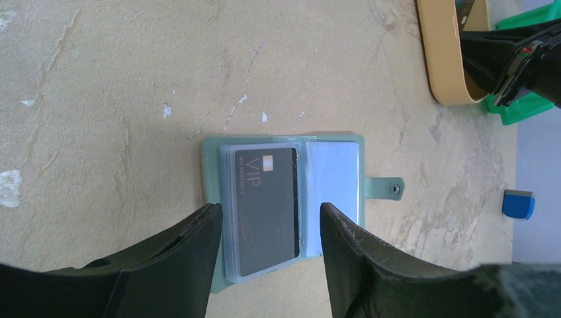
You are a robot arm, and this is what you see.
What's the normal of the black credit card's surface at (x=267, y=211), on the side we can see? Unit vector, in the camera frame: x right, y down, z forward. x=0.60, y=0.00, z=-0.80
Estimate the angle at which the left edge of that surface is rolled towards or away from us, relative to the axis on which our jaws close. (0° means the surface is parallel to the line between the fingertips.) towards us by 37 degrees
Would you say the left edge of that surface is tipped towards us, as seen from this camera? yes
